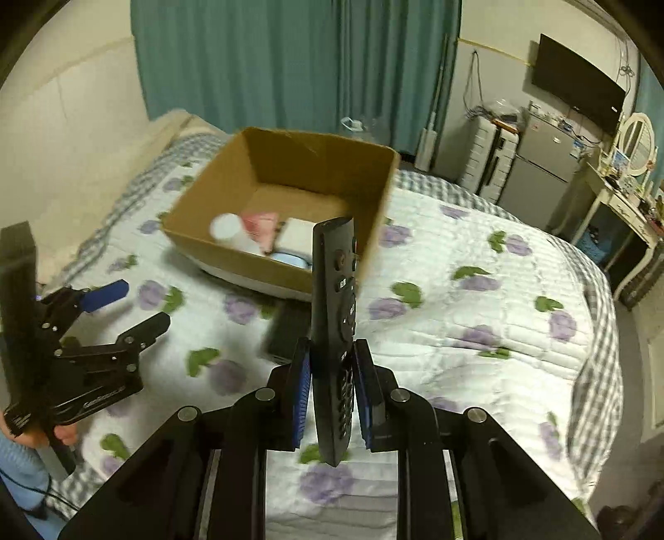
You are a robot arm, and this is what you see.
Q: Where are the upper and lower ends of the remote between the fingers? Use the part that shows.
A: <334, 217> and <333, 466>
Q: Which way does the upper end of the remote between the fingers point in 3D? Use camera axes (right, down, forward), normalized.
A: (0.00, -1.00, -0.10)
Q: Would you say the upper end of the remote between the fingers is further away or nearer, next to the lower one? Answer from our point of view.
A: Nearer
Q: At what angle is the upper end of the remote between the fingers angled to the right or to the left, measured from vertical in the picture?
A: 0 deg
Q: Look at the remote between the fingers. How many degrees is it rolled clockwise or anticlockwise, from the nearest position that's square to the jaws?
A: 0 deg
